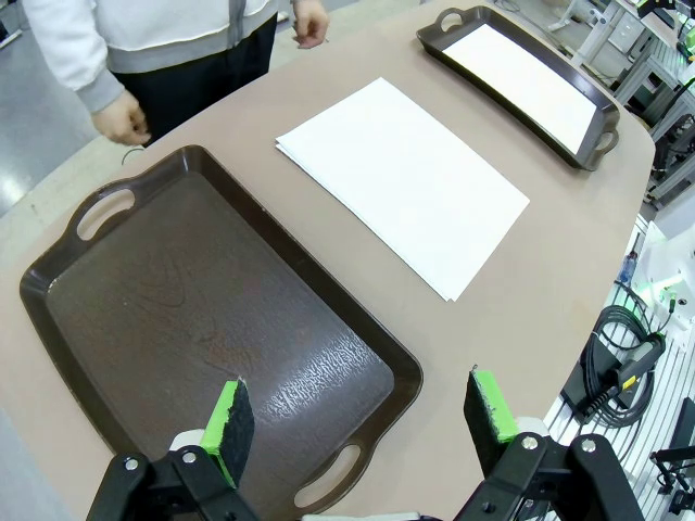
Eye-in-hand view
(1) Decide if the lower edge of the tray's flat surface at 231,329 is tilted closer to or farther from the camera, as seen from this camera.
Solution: Closer.
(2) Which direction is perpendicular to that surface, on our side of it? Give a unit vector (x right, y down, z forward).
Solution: [0.16, -0.38, -0.91]
